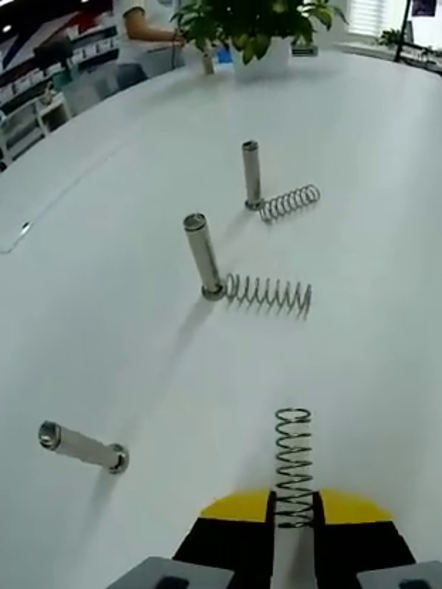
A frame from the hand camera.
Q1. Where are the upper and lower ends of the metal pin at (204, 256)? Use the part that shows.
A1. (193, 213) and (216, 299)

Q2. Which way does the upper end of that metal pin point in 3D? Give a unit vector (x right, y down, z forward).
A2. [-0.18, -0.63, -0.76]

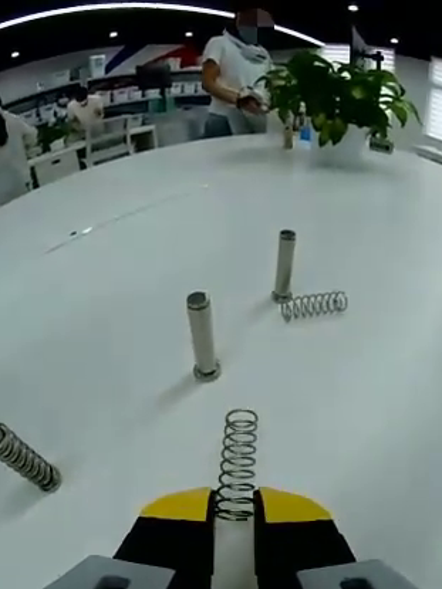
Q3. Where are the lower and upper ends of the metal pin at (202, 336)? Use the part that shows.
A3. (208, 381) and (196, 291)

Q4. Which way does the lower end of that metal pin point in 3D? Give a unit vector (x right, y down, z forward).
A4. [0.05, 0.81, 0.59]

